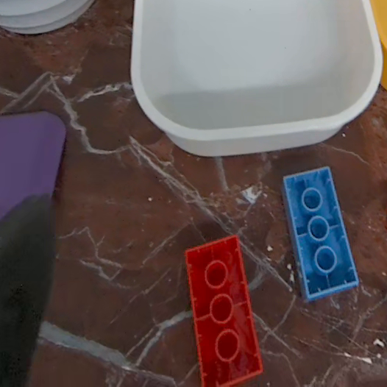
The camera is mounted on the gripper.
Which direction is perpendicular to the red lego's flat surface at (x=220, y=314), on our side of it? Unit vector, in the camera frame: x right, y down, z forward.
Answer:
(-0.05, -0.30, -0.95)
